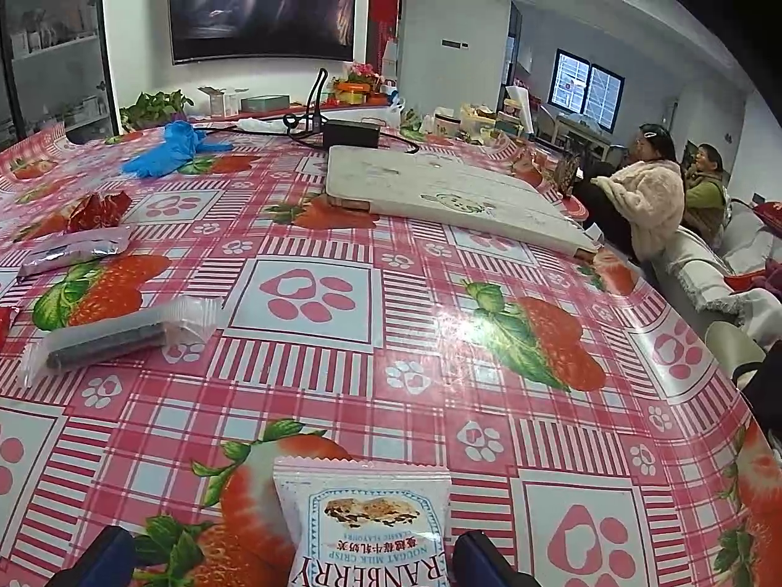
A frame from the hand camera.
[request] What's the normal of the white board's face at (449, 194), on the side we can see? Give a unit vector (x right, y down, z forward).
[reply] x=0.18, y=-0.81, z=-0.56
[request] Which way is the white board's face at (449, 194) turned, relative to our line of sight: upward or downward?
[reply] upward
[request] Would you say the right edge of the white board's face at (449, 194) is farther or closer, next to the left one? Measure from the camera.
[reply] farther
